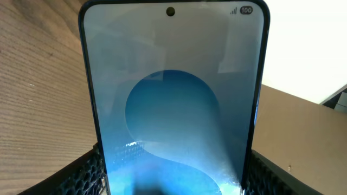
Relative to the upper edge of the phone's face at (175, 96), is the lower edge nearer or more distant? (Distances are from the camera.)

More distant.

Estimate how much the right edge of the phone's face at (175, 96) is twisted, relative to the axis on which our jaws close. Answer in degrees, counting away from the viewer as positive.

-2

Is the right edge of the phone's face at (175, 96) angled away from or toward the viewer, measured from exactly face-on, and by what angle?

Toward the viewer by 2°.

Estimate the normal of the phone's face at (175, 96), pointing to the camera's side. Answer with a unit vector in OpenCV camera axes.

[-0.04, 0.31, -0.95]

